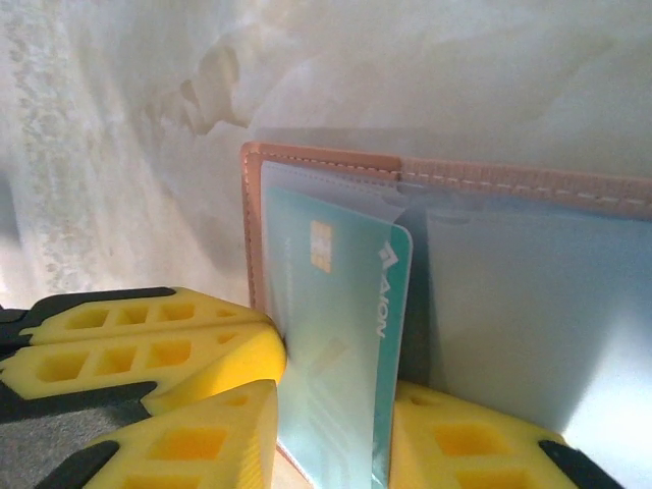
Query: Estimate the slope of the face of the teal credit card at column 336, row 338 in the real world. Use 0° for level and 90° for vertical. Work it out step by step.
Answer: Normal (right, down, forward): (-0.80, 0.14, -0.58)
Up: (-0.71, 0.15, -0.69)
Result: 8 degrees
